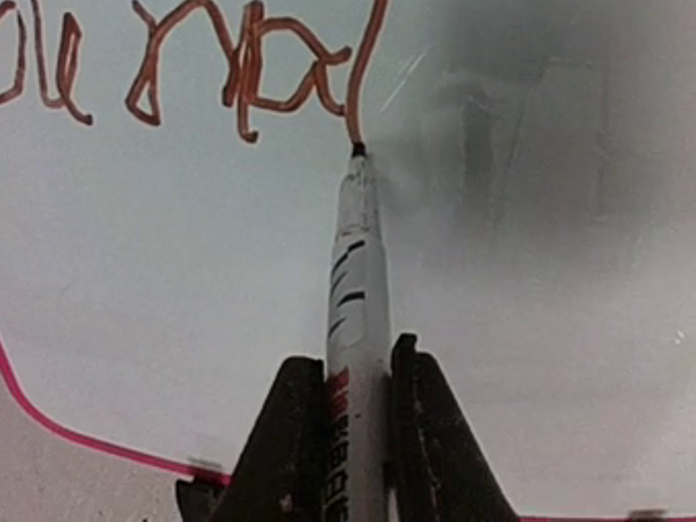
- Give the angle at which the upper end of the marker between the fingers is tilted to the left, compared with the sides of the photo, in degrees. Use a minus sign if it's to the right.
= 0
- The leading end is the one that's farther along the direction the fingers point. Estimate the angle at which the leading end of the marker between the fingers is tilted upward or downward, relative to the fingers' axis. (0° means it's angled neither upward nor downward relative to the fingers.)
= 16° down
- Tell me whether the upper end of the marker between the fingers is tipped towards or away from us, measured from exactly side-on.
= Away
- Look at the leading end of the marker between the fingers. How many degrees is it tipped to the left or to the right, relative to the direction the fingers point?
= 0°
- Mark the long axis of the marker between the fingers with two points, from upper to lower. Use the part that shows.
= (358, 142) and (361, 521)
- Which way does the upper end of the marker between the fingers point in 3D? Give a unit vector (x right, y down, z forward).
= x=0.01, y=-0.49, z=0.87
